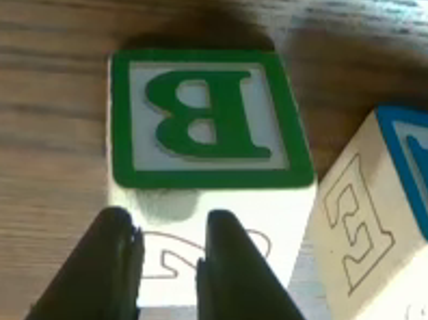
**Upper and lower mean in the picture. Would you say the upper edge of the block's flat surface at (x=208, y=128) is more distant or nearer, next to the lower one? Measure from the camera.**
More distant

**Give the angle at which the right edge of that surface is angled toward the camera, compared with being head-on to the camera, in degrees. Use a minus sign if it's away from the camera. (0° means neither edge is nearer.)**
-7

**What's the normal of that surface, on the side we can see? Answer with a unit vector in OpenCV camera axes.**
[0.10, -0.62, -0.78]

